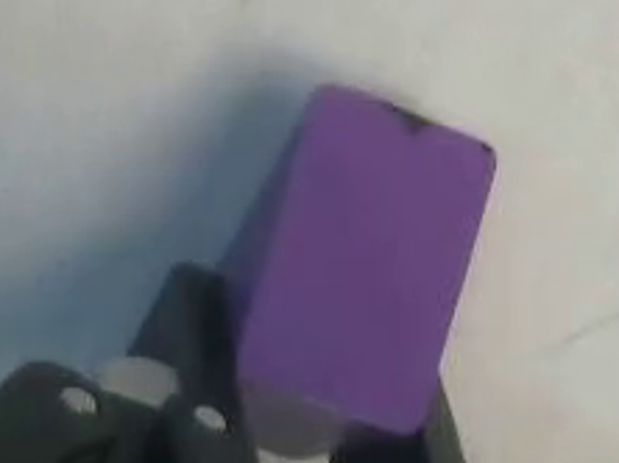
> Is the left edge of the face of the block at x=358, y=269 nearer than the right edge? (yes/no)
Yes.
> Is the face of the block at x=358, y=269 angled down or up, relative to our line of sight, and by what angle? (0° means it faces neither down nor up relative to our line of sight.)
26 deg up.
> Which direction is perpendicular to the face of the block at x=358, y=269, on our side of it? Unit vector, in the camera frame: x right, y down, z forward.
x=0.23, y=-0.45, z=-0.86
